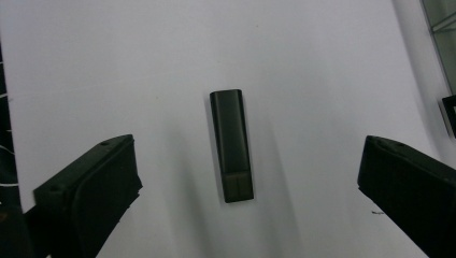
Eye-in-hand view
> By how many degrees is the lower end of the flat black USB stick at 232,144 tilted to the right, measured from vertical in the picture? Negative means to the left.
7
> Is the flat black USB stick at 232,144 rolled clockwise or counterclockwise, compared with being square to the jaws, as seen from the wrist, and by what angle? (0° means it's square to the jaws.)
7 degrees CCW
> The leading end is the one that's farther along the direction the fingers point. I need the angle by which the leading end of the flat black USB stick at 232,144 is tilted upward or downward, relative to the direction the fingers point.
66 degrees up
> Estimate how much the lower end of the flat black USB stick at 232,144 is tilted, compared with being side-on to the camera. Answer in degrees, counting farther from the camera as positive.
-2
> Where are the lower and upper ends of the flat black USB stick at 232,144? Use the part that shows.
239,201 and 226,90
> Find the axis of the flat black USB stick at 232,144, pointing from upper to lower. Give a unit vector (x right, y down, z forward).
[0.11, 0.99, -0.10]
